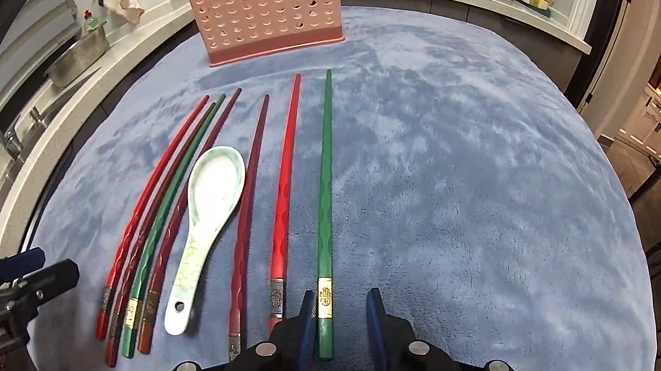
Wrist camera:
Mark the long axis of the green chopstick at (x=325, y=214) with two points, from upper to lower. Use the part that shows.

(x=329, y=69) and (x=325, y=360)

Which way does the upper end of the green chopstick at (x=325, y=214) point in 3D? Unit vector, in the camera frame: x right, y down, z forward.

x=0.00, y=-0.79, z=0.62

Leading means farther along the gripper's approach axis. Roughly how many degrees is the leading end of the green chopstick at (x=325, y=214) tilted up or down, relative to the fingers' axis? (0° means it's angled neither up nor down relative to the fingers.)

Up by 47 deg.

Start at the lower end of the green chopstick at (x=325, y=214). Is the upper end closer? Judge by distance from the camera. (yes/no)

No.

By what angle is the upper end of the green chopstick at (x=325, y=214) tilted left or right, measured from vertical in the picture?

Right by 1 deg.

